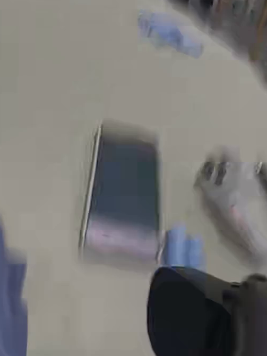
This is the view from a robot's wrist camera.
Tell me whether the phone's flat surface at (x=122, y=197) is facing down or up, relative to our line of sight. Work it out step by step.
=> Normal (right, down, forward): x=0.36, y=-0.61, z=-0.71
Result: Up.
